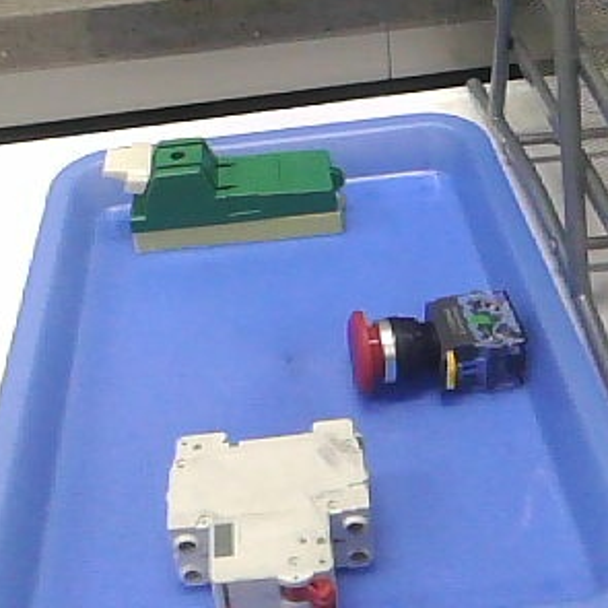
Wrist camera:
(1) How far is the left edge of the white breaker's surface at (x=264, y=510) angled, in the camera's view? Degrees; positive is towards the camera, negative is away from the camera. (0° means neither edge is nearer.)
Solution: -6
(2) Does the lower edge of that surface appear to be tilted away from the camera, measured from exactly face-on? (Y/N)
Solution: N
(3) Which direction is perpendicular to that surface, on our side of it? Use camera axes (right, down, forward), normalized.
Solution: x=-0.06, y=-0.72, z=-0.69
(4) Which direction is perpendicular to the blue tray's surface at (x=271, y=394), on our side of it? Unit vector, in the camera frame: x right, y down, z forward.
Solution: x=-0.08, y=-0.74, z=-0.67
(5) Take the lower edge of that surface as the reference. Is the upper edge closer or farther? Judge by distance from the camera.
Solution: farther
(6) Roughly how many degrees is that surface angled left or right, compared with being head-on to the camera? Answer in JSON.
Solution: {"direction": "left", "degrees": 8}
